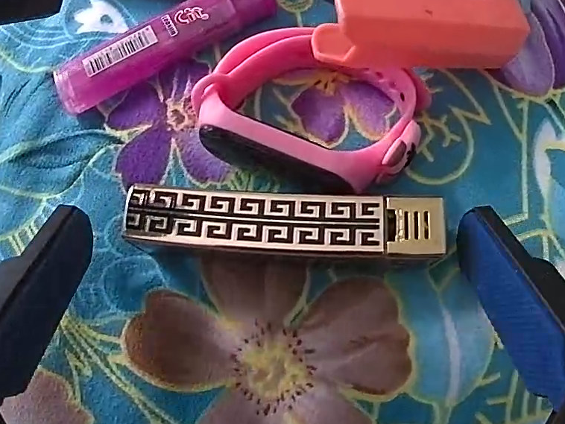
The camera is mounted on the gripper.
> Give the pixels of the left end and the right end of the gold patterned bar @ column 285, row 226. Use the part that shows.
column 124, row 209 and column 447, row 230
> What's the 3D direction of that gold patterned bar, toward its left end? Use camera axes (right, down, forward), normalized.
(-1.00, -0.07, 0.06)
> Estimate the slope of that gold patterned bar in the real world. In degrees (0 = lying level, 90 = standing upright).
1°.
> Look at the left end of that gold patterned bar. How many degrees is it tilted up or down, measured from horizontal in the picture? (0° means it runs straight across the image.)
Up by 4°.
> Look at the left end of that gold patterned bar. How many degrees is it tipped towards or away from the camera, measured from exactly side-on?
Away from the camera by 4°.
